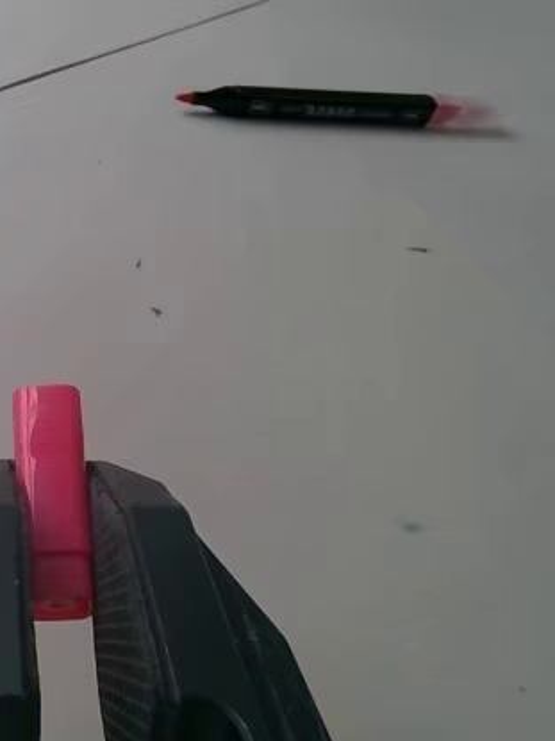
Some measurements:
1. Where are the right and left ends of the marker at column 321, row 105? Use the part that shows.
column 487, row 113 and column 177, row 98
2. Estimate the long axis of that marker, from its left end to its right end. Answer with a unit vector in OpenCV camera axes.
[0.87, 0.00, 0.50]
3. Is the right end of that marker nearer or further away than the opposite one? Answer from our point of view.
further away
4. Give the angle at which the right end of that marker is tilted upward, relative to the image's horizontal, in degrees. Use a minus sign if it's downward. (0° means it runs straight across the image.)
-3
